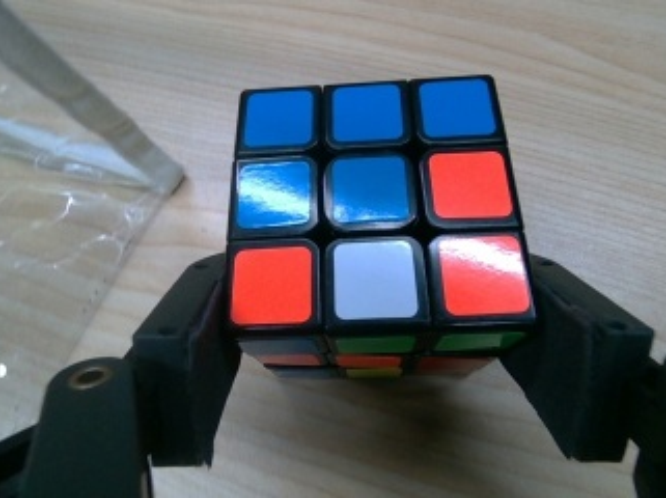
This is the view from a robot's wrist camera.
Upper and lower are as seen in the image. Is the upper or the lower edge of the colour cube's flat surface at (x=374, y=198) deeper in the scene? The upper edge
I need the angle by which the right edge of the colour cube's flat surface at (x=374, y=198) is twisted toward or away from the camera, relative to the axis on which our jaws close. 5 deg toward the camera
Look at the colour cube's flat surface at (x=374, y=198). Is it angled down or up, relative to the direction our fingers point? Up
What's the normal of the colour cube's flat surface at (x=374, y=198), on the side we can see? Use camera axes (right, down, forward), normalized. [-0.07, -0.36, -0.93]
